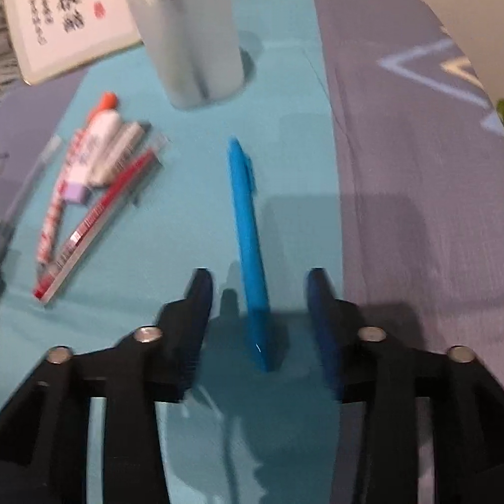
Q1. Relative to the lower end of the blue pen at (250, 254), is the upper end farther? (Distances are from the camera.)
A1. Yep

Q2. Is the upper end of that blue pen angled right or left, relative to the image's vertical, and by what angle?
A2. Left by 7 degrees

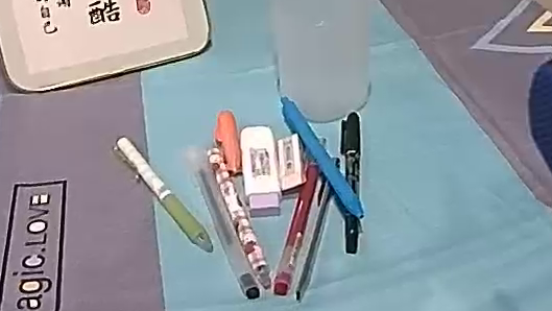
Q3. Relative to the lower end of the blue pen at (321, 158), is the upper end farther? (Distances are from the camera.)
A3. Yep

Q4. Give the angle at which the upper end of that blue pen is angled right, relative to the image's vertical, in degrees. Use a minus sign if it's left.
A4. -33

